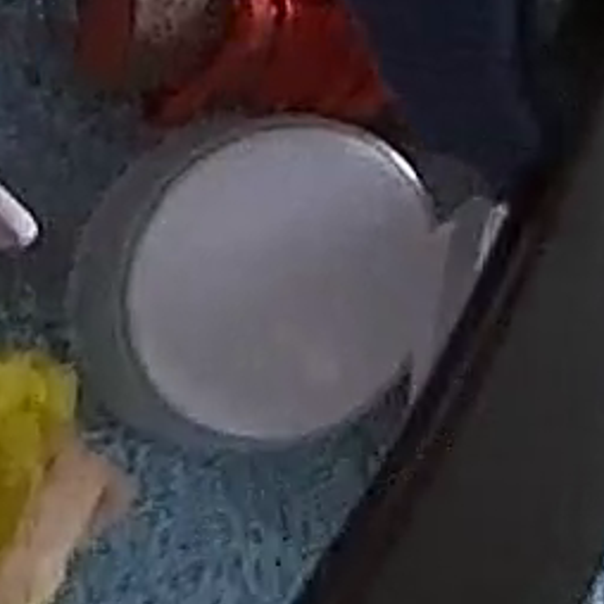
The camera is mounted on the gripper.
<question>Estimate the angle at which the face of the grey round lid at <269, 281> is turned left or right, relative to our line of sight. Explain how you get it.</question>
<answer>Normal (right, down, forward): x=0.42, y=0.02, z=-0.91
Result: right by 23°</answer>
